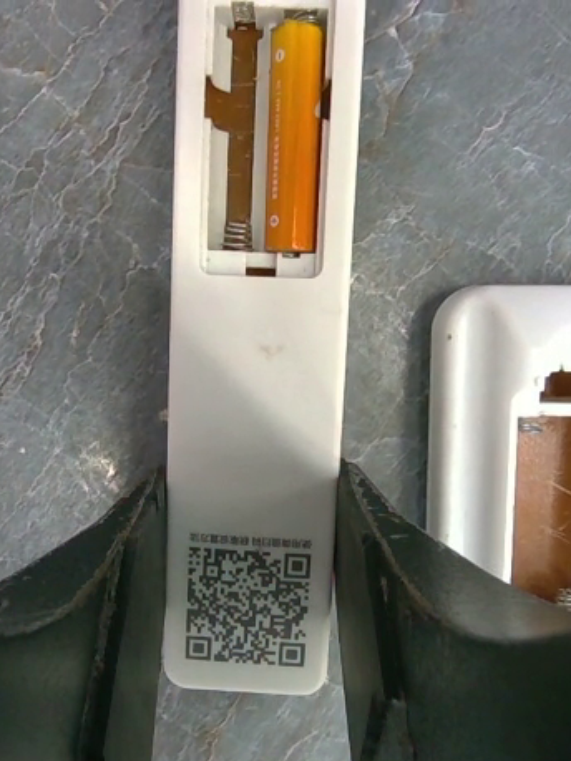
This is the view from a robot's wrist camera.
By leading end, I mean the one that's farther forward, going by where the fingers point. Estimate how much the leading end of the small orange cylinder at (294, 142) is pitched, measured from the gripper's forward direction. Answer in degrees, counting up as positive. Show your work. Ends: upper (295, 19); lower (292, 253)
Axis, lower to upper (right, down, forward): [0.01, -1.00, -0.06]
Fingers: [-0.03, -0.74, 0.67]
Result: 46
